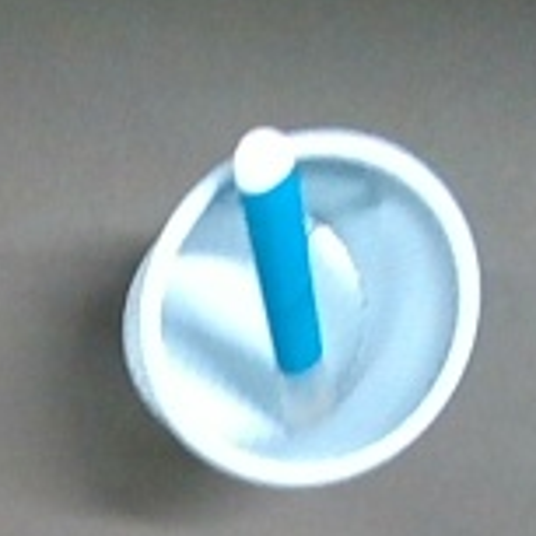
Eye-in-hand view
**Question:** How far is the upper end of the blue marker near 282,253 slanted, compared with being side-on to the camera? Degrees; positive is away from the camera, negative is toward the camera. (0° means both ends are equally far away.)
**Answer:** -53

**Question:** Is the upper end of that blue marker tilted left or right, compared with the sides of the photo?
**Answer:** Left.

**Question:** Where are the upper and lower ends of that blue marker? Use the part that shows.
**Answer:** 258,128 and 304,372

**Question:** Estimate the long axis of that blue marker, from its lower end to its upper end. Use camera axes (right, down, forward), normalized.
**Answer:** [-0.15, -0.59, -0.80]

